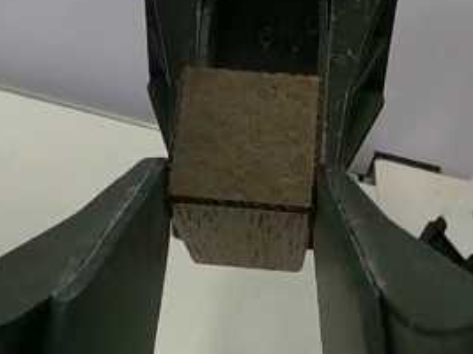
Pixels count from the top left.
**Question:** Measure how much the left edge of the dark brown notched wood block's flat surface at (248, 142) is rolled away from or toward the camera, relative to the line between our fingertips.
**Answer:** 0°.

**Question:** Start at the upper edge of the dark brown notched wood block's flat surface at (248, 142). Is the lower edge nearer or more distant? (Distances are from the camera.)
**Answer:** Nearer.

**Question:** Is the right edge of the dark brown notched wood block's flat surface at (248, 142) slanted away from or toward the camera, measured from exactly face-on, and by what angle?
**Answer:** 2° toward the camera.

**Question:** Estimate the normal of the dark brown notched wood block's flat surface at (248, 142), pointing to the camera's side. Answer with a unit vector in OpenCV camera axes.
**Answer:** [-0.05, -0.33, -0.94]

